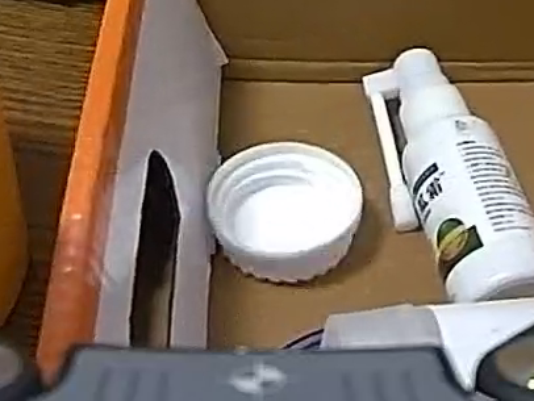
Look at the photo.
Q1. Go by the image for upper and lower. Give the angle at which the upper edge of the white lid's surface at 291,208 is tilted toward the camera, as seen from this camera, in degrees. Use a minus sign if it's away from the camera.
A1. -38

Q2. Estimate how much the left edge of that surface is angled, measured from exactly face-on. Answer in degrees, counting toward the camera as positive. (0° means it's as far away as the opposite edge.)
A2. -2

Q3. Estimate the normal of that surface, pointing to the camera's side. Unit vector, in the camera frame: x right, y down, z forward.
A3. (-0.04, -0.62, -0.79)

